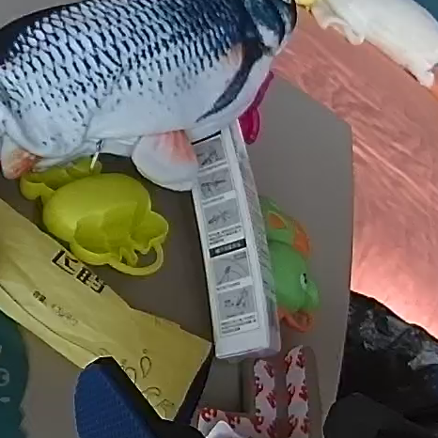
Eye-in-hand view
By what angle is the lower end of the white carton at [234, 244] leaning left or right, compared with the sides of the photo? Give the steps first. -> Ends: lower [249, 358]; upper [210, 132]
Result: right by 10 deg
